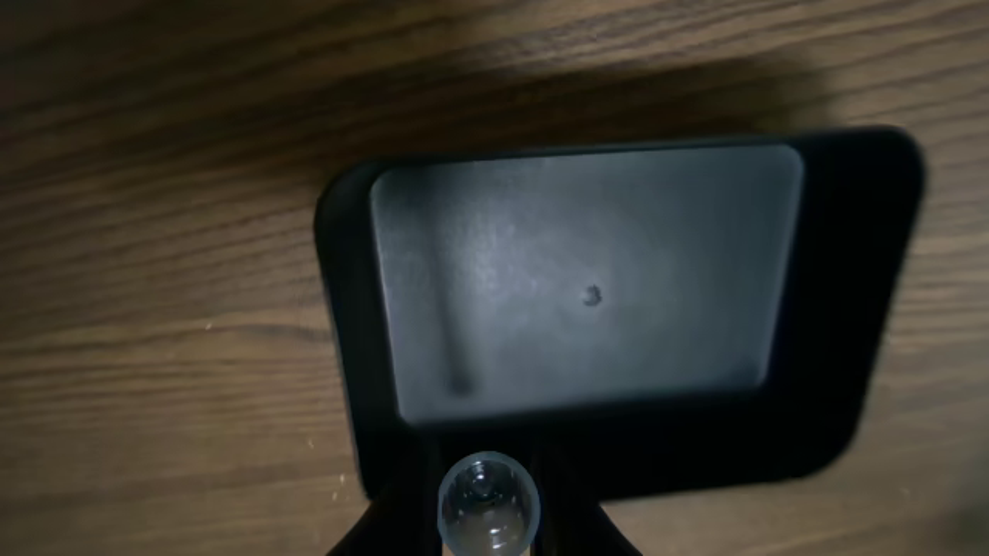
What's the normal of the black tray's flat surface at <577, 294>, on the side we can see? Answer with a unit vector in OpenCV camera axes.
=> [0.14, 0.34, -0.93]
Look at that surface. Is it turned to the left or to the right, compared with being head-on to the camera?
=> to the right
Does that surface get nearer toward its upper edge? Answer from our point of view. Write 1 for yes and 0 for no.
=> 1
